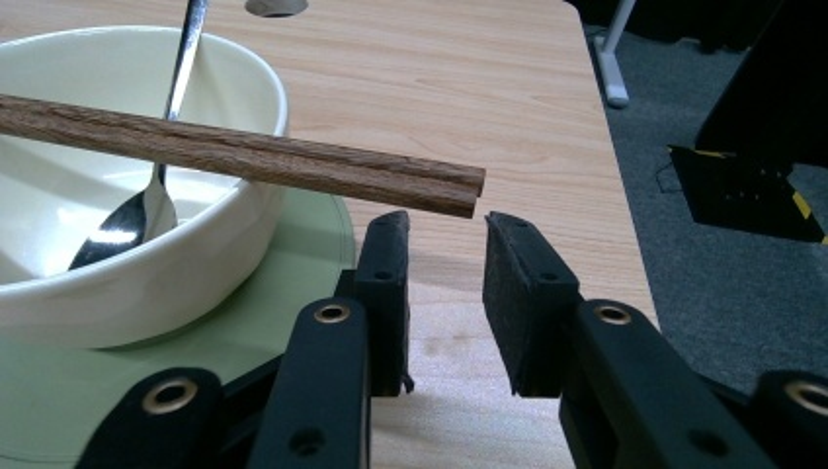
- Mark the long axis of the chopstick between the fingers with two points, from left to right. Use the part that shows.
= (0, 111) and (480, 197)
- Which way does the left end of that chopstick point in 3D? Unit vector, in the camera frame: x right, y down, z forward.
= [-0.98, -0.19, 0.09]
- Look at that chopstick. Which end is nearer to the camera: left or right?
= Right.
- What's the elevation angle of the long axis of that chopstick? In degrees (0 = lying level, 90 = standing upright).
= 1 degree.
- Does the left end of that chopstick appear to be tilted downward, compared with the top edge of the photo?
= No.
